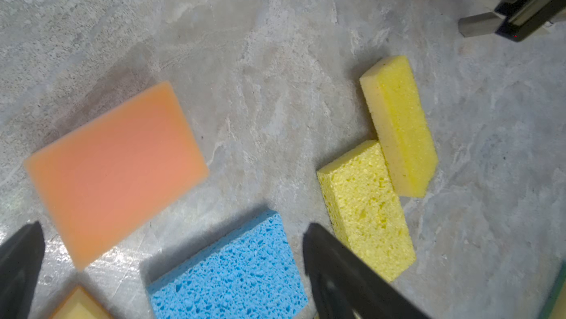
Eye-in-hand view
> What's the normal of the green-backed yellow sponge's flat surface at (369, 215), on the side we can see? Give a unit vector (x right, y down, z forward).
x=0.65, y=0.15, z=-0.75
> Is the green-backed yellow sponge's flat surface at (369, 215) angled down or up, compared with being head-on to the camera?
Down
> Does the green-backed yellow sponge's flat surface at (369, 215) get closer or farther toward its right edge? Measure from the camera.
Farther
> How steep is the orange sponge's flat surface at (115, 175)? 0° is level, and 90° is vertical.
1 degree
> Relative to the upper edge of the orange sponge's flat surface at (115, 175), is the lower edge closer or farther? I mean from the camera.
Farther
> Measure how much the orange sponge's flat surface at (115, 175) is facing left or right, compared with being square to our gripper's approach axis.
Right by 20 degrees
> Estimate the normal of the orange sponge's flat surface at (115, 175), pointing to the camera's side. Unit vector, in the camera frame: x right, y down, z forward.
x=0.64, y=0.14, z=-0.76
